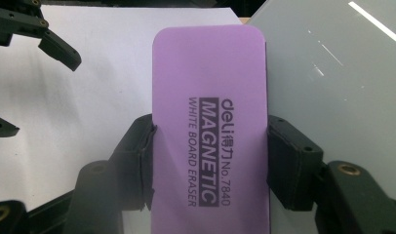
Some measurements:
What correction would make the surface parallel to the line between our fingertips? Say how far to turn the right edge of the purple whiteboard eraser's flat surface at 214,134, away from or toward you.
turn it 6 deg away from me
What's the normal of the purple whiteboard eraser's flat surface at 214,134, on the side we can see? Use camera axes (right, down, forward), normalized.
(-0.06, -0.05, -1.00)
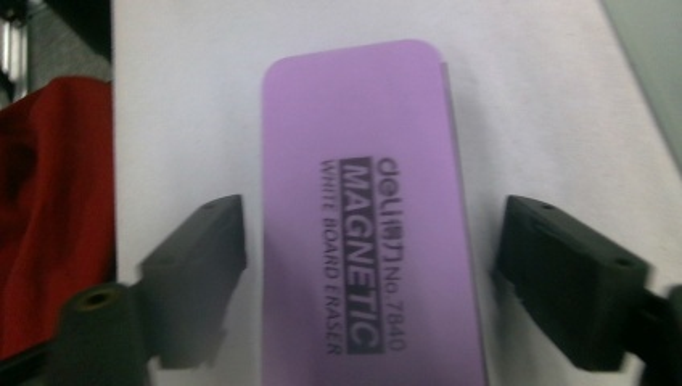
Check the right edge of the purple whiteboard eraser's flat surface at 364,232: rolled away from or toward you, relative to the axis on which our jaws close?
toward
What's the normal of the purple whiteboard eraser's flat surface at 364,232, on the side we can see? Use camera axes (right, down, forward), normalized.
(-0.18, -0.21, -0.96)
